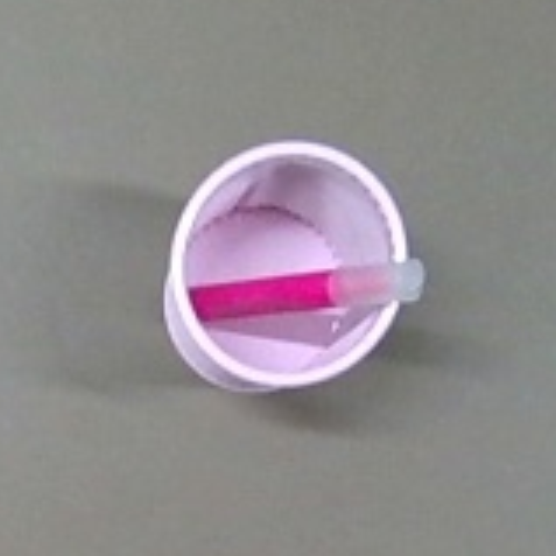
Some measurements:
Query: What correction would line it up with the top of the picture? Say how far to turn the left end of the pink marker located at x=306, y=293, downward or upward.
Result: turn it up by 7 degrees
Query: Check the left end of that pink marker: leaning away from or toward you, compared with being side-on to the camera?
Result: away
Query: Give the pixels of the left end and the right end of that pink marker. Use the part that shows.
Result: x=191, y=306 and x=425, y=279
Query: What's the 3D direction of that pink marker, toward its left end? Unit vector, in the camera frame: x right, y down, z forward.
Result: x=-0.75, y=0.07, z=0.66
